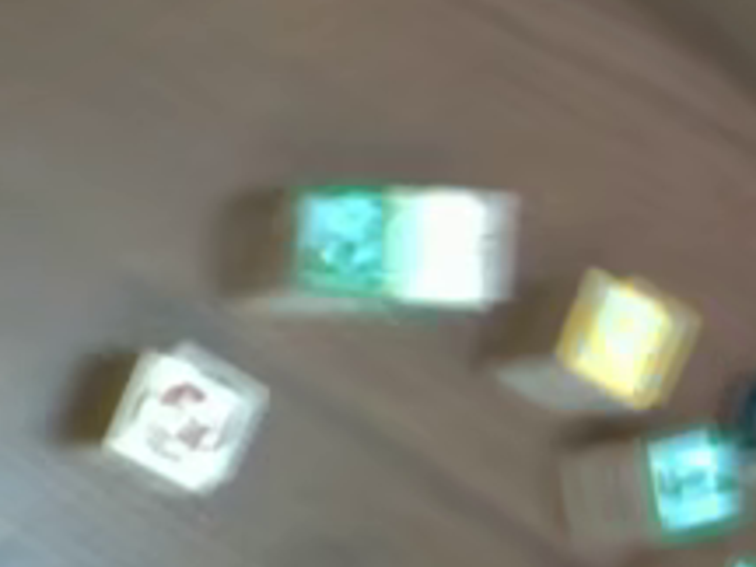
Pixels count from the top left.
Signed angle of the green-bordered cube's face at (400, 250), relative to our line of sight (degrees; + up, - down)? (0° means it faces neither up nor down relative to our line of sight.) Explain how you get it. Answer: Normal (right, down, forward): x=0.58, y=-0.16, z=-0.80
Result: 13
